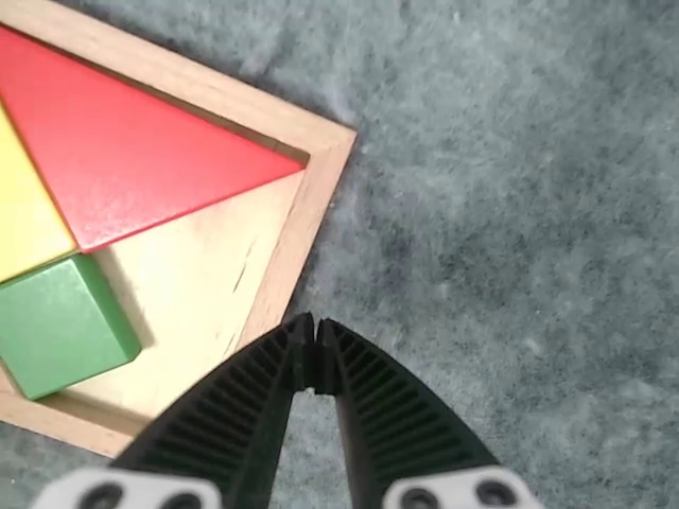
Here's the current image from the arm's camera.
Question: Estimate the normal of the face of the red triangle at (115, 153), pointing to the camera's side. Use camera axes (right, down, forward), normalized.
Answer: [0.01, 0.17, -0.99]

